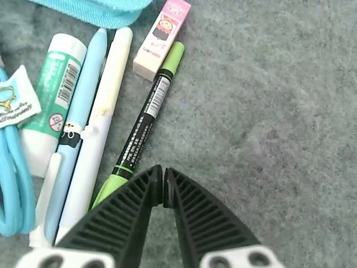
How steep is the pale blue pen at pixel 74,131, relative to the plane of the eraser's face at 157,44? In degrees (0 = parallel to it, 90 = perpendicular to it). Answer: 1°
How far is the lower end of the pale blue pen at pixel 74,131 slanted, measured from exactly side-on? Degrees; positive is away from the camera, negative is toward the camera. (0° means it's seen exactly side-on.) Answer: -15
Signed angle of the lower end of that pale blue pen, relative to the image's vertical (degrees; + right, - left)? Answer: -15
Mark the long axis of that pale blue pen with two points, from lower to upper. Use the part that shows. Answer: 45,243 and 102,28
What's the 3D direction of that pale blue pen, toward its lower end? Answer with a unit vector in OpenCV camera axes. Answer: x=-0.13, y=0.95, z=-0.29
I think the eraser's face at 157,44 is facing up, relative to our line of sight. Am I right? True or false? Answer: true
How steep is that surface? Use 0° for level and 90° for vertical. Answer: 3°
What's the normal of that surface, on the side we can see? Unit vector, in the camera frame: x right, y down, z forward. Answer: x=0.23, y=-0.23, z=-0.95
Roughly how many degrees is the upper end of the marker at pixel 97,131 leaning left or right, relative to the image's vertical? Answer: right by 15°
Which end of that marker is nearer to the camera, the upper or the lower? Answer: lower
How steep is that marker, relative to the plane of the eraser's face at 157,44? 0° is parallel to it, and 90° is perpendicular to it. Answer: 1°
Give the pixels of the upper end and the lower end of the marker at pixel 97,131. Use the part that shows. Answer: 126,26 and 65,244
